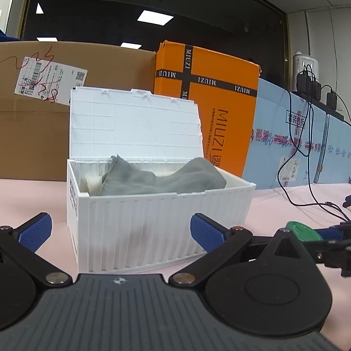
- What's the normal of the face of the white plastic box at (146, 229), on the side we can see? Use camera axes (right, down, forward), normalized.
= (0.52, 0.33, -0.79)
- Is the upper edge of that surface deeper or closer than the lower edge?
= closer
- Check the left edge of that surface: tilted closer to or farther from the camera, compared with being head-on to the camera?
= closer
